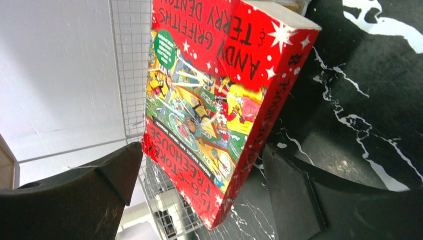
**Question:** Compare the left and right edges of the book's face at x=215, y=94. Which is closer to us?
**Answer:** right

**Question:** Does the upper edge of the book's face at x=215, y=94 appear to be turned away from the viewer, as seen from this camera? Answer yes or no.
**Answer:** no

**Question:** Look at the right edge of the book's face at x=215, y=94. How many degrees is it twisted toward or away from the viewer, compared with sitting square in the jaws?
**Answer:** 50 deg toward

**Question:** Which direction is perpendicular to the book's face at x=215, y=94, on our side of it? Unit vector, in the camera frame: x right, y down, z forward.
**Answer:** [-0.76, 0.27, -0.59]

